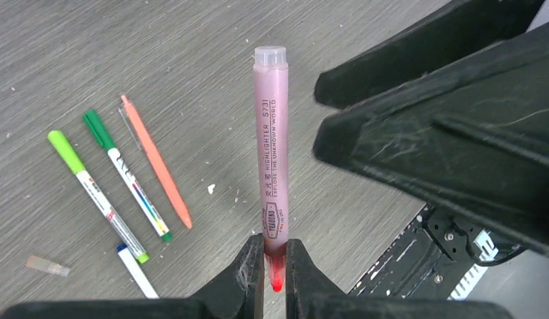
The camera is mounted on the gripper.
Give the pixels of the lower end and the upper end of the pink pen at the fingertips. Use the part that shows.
<277, 291> and <269, 46>
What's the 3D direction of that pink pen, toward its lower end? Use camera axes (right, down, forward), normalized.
(0.03, 0.91, 0.40)
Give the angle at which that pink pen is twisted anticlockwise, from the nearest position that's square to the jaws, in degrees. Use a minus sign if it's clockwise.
2
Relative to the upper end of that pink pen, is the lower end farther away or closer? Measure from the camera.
Farther away.
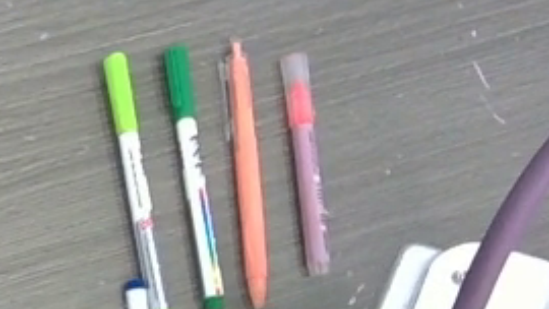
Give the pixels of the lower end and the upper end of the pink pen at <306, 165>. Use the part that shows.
<319, 274> and <292, 54>
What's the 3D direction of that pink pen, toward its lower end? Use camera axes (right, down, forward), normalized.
(0.13, 0.94, -0.30)
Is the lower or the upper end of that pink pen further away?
Upper.
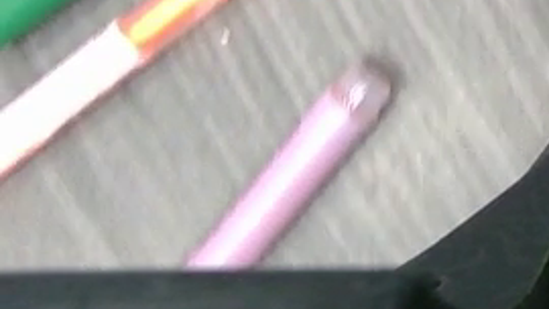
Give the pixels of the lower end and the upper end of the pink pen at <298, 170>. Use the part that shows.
<207, 281> and <381, 71>
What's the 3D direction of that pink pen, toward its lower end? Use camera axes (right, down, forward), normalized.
(-0.53, 0.70, 0.48)
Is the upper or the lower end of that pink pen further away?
Lower.
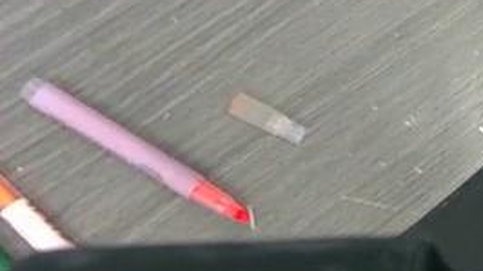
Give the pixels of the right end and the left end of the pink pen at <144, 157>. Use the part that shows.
<251, 220> and <25, 85>
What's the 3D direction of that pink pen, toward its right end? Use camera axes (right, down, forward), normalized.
(0.81, 0.55, -0.18)
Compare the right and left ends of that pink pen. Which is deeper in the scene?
Left.
